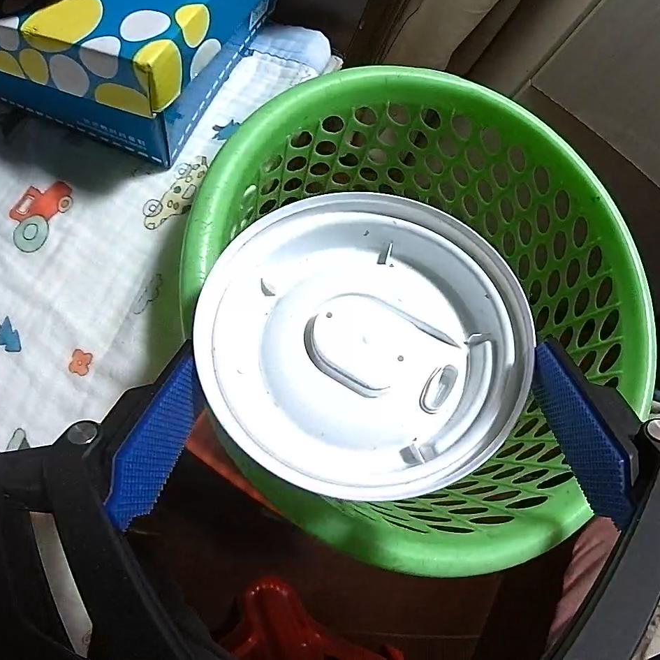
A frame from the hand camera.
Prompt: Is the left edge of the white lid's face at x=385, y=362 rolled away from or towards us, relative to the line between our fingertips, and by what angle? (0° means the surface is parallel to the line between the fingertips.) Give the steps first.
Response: Normal (right, down, forward): x=0.02, y=-0.27, z=-0.96
Line between the fingertips: x=1.00, y=0.01, z=-0.08
Result: 5 deg towards us

